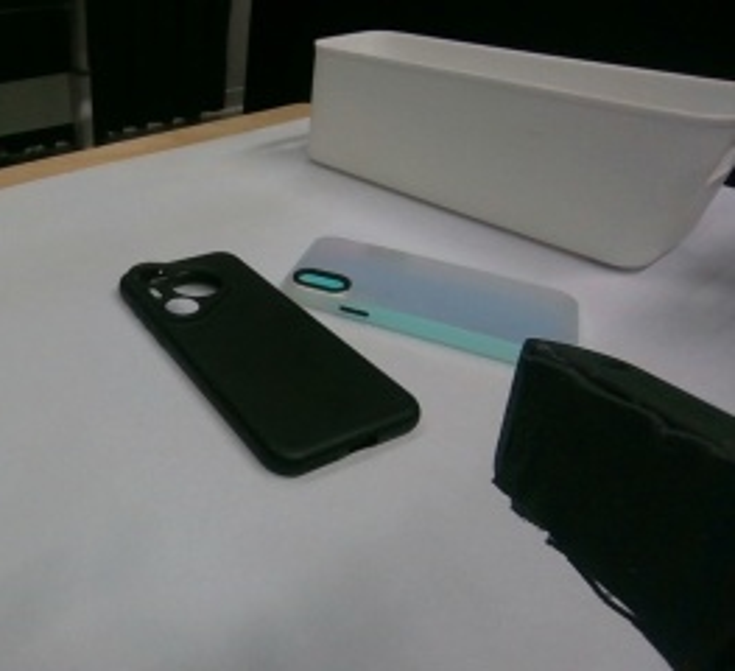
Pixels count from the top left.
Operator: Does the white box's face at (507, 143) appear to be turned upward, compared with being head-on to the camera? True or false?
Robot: false
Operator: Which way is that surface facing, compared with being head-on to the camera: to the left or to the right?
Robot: left
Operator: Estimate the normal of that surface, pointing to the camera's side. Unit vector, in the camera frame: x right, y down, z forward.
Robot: x=-0.59, y=0.39, z=-0.71
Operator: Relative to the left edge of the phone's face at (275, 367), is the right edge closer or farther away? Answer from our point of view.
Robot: farther away
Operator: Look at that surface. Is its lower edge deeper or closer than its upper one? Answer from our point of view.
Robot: closer
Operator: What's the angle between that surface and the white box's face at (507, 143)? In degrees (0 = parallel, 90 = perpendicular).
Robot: 88 degrees
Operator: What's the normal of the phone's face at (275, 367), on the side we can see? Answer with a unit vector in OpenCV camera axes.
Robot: x=0.20, y=-0.81, z=-0.55
